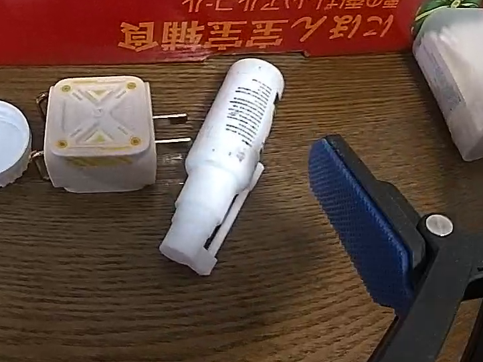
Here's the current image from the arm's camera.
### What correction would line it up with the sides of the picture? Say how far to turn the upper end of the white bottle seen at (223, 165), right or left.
turn it left by 21 degrees

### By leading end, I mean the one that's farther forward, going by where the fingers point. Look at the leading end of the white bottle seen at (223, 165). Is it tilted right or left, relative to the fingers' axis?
right

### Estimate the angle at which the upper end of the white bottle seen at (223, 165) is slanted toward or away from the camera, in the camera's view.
away by 23 degrees

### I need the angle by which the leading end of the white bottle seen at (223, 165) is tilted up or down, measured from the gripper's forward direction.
up by 36 degrees

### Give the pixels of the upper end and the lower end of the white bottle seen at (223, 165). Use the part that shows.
(260, 59) and (179, 266)

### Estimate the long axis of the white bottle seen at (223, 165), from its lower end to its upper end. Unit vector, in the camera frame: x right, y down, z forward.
(0.31, -0.89, 0.34)

